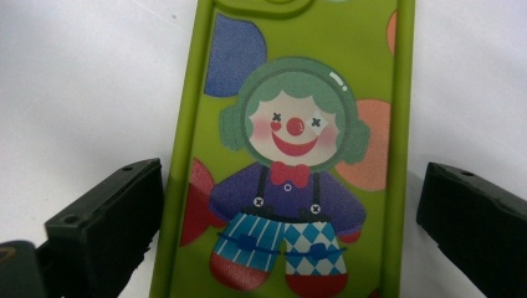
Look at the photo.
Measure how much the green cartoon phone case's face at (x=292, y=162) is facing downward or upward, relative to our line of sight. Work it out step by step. Normal (right, down, forward): (-0.03, -0.12, -0.99)
Result: up by 4 degrees
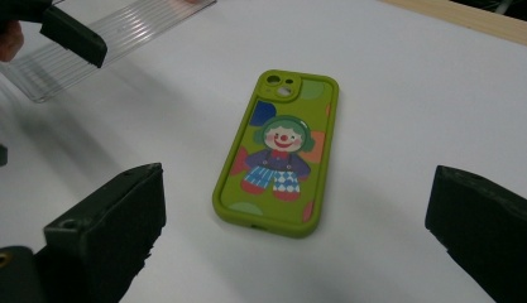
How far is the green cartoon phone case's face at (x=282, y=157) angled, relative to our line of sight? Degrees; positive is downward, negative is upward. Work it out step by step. Normal (right, down, forward): (-0.08, -0.56, -0.82)
Result: -33
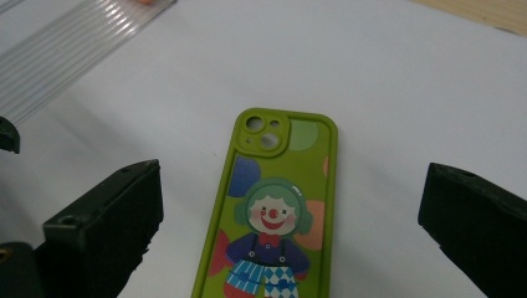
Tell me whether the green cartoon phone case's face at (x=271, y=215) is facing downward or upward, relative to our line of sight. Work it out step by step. Normal (right, down, forward): (-0.09, -0.45, -0.89)
Result: up
